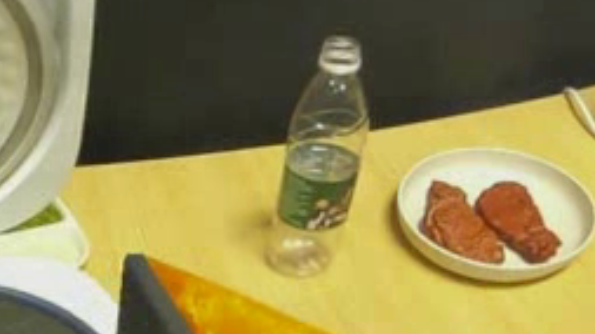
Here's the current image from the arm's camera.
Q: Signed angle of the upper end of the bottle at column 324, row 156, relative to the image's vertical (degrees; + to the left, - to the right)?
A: -12
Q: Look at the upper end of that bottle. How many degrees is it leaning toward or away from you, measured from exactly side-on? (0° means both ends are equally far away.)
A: Toward by 27°.
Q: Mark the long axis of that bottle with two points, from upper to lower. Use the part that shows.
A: column 344, row 36 and column 294, row 275
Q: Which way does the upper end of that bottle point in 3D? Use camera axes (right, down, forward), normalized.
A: x=0.14, y=-0.87, z=-0.46
